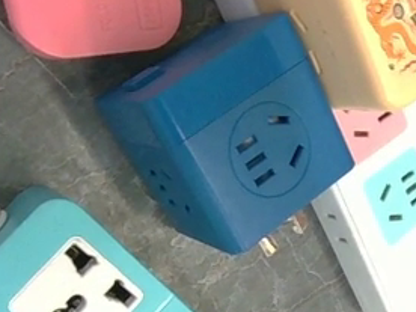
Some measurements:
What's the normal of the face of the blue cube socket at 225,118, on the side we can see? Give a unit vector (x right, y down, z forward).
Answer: [0.40, 0.07, -0.92]
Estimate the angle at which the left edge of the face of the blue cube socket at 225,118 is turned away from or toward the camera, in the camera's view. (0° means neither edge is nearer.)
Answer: 25° toward
